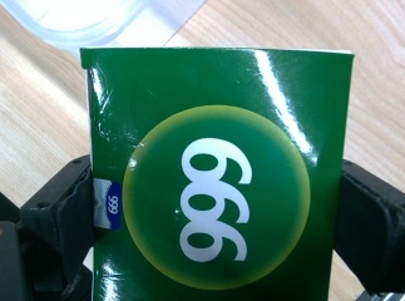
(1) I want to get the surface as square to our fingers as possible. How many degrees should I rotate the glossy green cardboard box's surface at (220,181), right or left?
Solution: turn it right by 3°
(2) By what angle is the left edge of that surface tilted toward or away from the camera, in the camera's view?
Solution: toward by 5°
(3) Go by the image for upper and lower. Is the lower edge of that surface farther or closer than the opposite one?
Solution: farther
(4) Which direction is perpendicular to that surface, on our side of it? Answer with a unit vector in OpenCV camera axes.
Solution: x=0.03, y=0.14, z=-0.99
